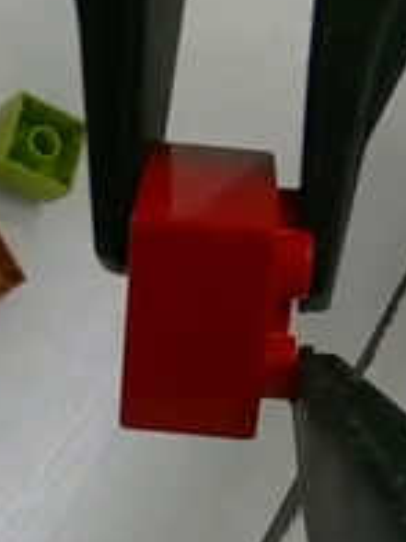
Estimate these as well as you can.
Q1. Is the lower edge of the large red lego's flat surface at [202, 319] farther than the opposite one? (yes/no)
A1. yes

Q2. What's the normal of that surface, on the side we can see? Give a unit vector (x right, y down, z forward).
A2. [-0.03, 0.39, -0.92]

